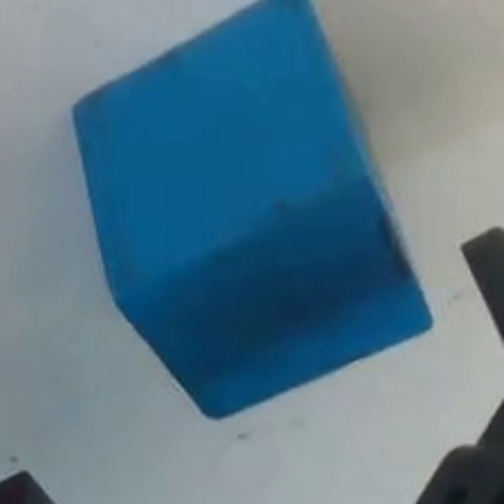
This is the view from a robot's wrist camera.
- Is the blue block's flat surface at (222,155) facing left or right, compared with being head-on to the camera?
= Left
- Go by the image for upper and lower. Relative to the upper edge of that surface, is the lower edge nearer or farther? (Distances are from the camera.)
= Nearer
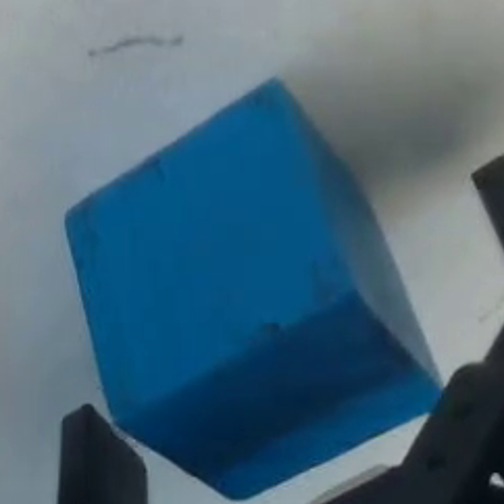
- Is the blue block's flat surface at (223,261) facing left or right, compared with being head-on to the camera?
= Left
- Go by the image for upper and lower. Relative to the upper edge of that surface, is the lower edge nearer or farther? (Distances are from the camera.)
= Nearer
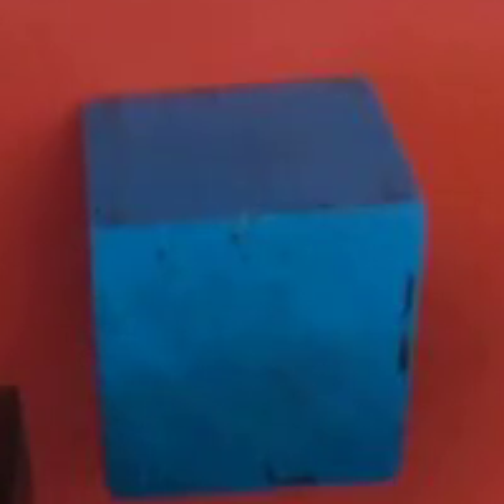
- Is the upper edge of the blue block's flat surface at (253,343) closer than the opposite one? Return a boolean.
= True
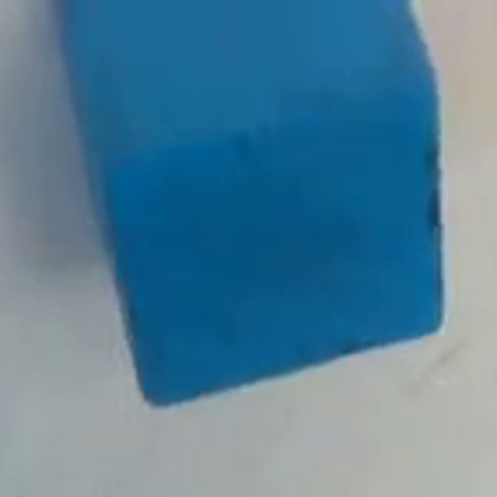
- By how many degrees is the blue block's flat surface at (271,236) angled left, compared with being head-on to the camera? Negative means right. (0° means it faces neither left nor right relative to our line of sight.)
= -16
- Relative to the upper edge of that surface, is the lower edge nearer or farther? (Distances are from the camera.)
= Farther
